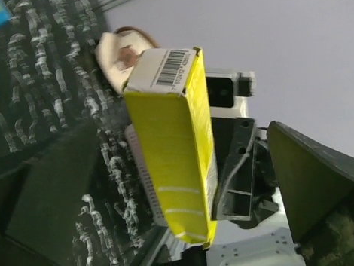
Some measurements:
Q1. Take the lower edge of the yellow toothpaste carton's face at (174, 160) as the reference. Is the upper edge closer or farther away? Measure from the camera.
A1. closer

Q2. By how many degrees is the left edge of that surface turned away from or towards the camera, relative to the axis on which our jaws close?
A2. 8° away from the camera

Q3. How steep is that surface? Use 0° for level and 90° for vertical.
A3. 78°

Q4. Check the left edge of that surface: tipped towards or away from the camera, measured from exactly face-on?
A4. away from the camera

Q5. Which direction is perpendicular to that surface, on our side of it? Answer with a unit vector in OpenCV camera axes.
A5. (-0.17, 0.75, -0.64)

